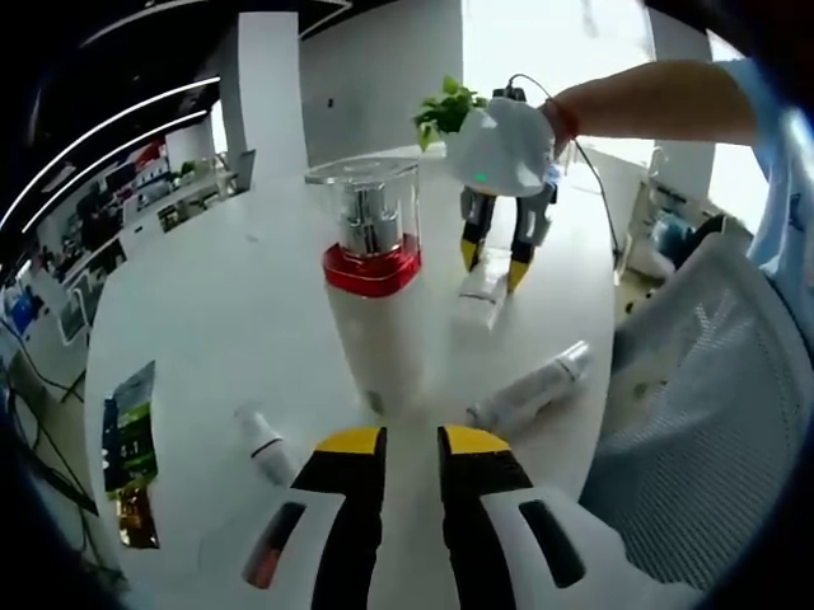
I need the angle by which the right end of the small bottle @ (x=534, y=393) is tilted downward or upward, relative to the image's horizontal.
up by 35 degrees

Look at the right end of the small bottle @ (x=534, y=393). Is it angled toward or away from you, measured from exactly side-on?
away

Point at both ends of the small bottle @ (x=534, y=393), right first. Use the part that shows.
(x=591, y=350) and (x=473, y=431)

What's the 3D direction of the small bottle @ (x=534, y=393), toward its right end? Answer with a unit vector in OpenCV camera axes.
x=0.91, y=-0.32, z=0.28

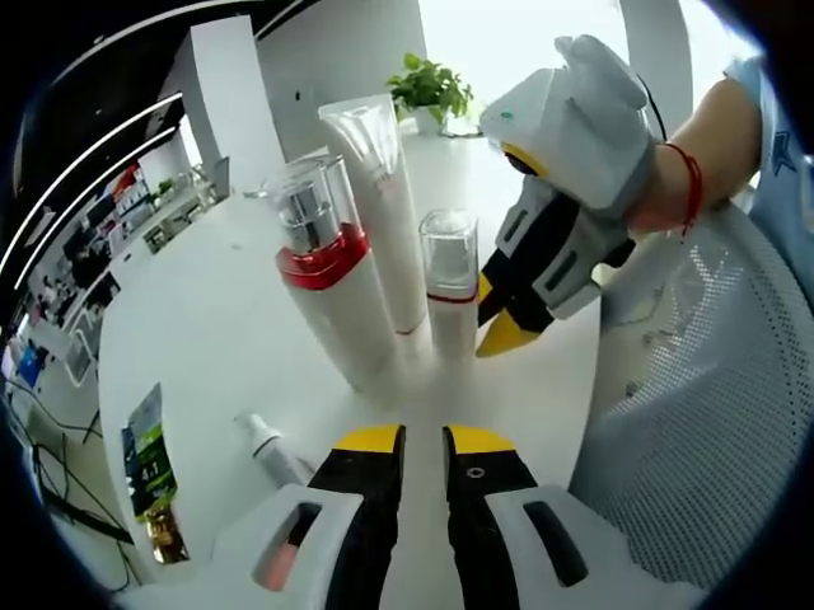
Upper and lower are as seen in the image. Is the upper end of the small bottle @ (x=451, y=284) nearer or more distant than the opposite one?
nearer

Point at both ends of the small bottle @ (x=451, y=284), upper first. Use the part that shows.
(x=446, y=209) and (x=455, y=359)

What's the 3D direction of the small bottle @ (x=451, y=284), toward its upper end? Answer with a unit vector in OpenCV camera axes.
x=-0.16, y=-0.70, z=-0.70

